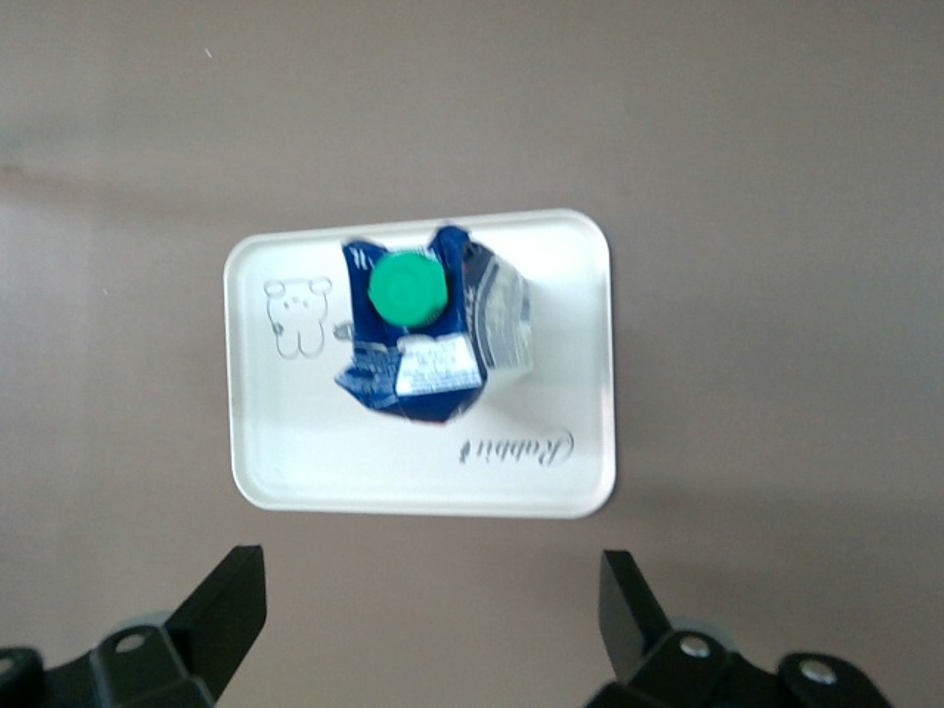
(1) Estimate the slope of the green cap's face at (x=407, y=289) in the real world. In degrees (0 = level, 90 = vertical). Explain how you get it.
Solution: Normal (right, down, forward): (-0.22, 0.06, -0.97)
Up: (-0.21, 0.01, -0.98)
Result: 3 deg.
